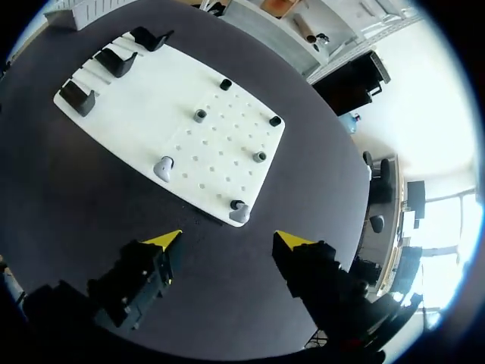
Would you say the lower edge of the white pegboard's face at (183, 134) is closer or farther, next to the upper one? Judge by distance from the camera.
closer
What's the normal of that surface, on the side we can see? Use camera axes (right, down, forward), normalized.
[0.46, -0.10, -0.88]
